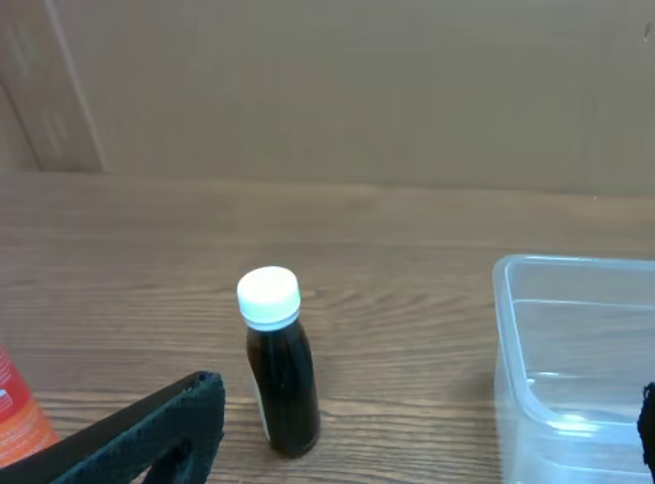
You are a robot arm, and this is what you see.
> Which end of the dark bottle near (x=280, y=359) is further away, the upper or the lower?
the lower end
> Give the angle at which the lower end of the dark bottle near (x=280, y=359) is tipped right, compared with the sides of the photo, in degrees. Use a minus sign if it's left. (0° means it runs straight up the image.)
9
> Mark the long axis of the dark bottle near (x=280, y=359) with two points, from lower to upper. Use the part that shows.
(x=297, y=457) and (x=265, y=267)
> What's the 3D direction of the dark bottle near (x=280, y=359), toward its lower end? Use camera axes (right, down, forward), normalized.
(0.09, 0.93, 0.35)
